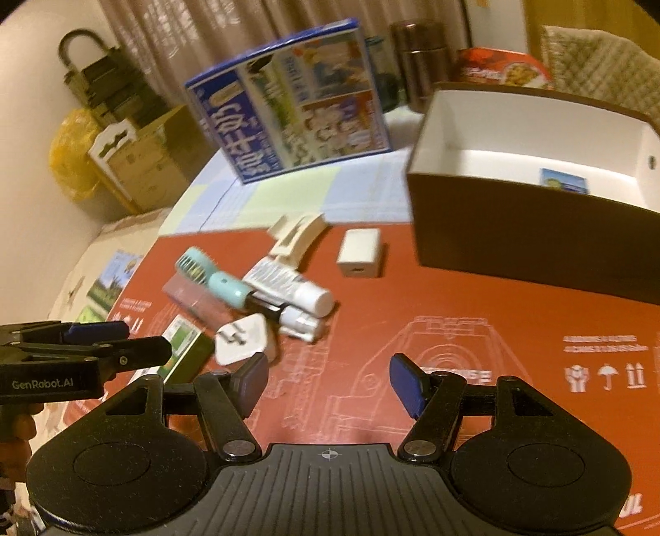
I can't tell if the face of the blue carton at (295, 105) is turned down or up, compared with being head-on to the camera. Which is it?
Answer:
down
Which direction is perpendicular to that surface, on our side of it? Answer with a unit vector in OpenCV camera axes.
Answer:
[-0.05, 0.79, -0.61]
